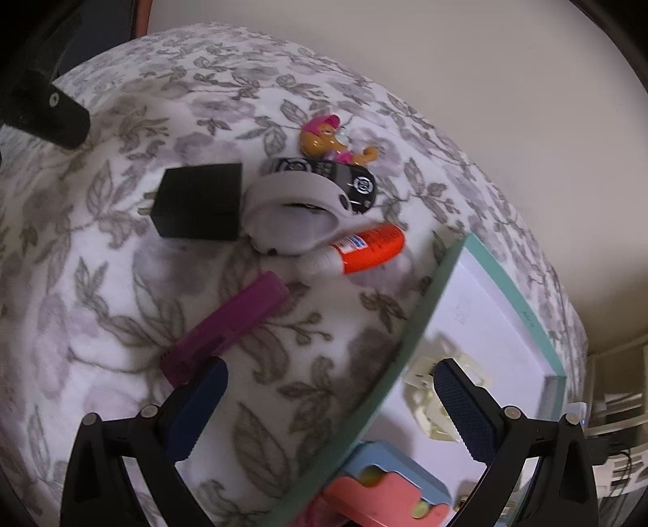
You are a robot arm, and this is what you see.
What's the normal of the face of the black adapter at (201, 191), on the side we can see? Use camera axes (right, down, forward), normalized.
(0.23, -0.42, -0.88)
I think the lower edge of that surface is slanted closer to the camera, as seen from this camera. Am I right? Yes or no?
yes
